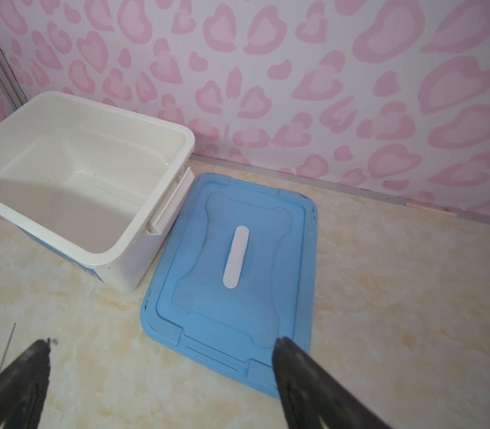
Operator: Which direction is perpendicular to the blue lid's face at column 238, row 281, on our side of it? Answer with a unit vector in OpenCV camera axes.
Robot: (0.19, -0.59, -0.79)
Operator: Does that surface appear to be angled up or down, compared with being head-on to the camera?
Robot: Up
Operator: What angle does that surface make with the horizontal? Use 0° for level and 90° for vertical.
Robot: 0 degrees
